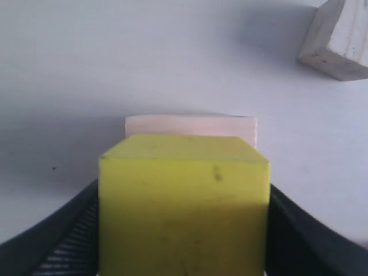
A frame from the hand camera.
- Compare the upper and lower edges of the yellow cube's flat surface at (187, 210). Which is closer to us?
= Upper.
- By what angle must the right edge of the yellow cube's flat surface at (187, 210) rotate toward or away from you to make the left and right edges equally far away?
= 0 deg.
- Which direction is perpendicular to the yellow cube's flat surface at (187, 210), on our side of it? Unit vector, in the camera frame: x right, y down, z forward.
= (-0.01, 0.15, -0.99)
